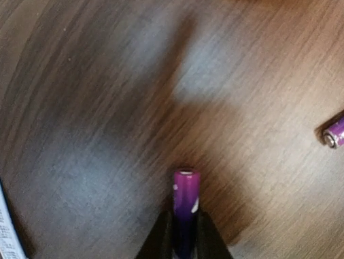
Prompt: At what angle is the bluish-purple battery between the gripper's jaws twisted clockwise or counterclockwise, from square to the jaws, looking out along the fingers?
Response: clockwise by 2 degrees

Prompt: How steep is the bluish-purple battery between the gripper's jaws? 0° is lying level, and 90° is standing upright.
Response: 0 degrees

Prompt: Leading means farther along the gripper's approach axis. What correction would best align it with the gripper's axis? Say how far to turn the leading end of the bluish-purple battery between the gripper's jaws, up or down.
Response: turn it down by 66 degrees

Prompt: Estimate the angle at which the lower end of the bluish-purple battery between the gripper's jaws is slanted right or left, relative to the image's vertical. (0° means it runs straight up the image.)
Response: left by 3 degrees

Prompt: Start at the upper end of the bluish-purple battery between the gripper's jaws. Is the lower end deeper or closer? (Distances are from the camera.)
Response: deeper

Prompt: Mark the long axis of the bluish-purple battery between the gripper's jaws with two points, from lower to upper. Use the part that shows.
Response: (x=182, y=258) and (x=187, y=169)

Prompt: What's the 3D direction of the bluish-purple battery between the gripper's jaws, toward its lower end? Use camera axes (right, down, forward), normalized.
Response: x=-0.04, y=0.99, z=0.12

